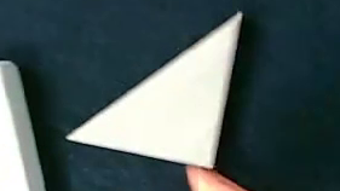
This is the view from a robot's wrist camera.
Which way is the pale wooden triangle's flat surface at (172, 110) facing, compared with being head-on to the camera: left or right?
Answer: Left
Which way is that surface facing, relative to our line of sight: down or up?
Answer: Down
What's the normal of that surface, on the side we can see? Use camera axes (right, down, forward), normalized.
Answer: [-0.21, 0.13, -0.97]
